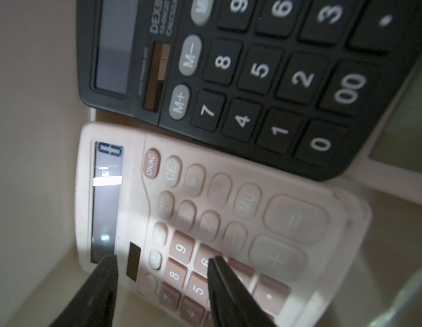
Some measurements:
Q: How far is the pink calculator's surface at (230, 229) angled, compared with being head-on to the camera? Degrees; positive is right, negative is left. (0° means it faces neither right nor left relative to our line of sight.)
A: -8
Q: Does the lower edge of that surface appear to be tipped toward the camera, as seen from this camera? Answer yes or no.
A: No
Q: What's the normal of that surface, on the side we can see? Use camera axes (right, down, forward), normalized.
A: (-0.18, 0.24, -0.95)
